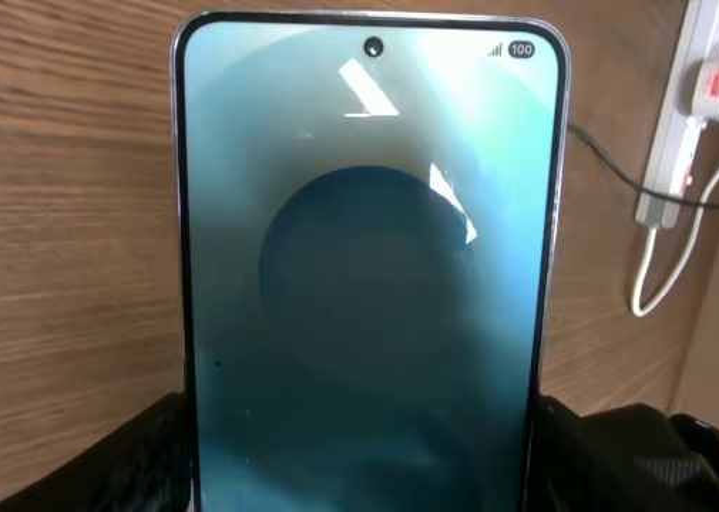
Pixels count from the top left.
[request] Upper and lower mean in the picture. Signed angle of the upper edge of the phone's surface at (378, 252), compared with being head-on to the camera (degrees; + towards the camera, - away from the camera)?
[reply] 7
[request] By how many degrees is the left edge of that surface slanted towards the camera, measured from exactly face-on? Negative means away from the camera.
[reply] 2
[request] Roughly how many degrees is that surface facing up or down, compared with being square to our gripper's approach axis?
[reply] 18 degrees up
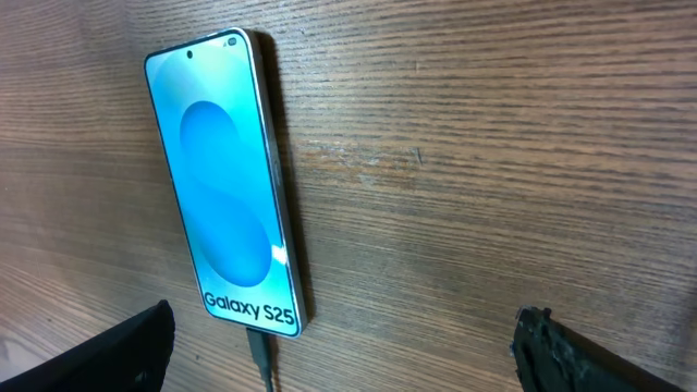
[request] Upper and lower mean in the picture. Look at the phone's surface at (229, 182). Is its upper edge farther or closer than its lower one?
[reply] closer
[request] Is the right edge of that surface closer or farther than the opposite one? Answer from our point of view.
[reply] closer
